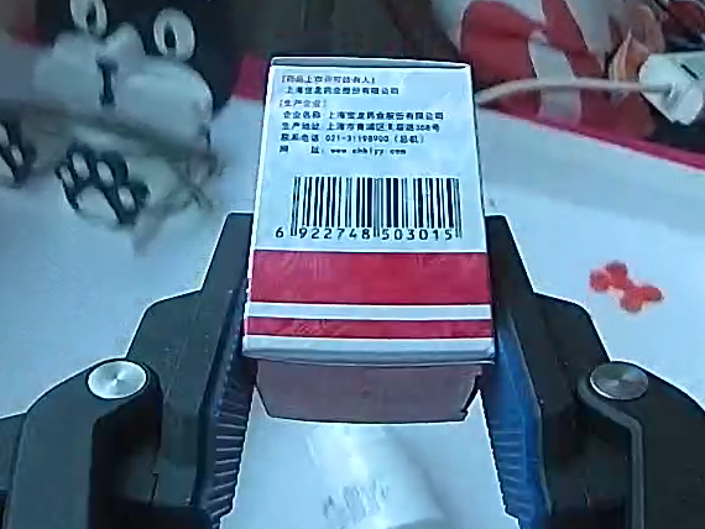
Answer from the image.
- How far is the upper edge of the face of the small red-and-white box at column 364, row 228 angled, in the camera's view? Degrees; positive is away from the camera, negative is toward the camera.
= 25
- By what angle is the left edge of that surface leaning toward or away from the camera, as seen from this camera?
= 2 degrees toward
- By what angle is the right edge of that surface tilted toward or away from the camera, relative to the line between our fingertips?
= 1 degree away
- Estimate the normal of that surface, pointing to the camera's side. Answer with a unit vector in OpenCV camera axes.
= (0.02, -0.38, -0.93)
